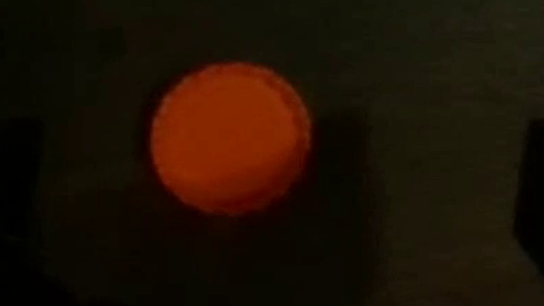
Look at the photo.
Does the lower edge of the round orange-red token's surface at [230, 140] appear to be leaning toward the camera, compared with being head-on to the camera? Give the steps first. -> Normal (right, down, forward): x=0.15, y=0.32, z=-0.94
Result: No
